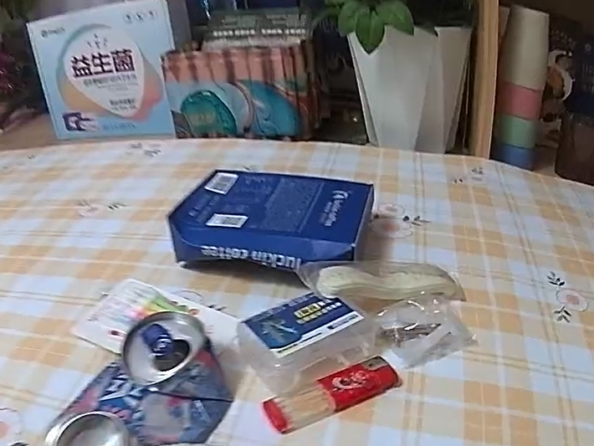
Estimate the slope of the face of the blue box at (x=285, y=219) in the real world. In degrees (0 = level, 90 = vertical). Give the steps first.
Normal (right, down, forward): [-0.05, -0.87, -0.48]
Up: [-0.02, -0.88, -0.47]
Result: 2 degrees
